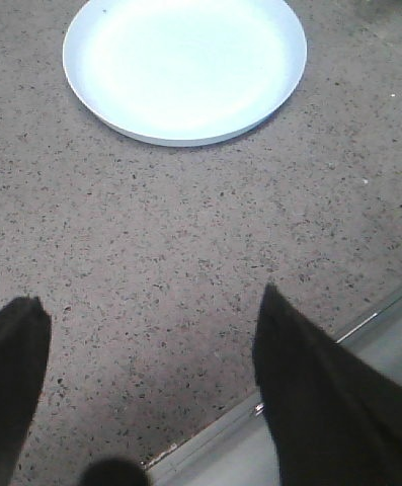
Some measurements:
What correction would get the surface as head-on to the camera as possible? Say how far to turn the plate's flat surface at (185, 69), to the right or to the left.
Turn it left by 1°
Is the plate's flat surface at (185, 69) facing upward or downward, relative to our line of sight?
Up
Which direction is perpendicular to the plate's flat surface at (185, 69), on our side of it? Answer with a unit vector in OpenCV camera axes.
[0.05, -0.45, -0.89]
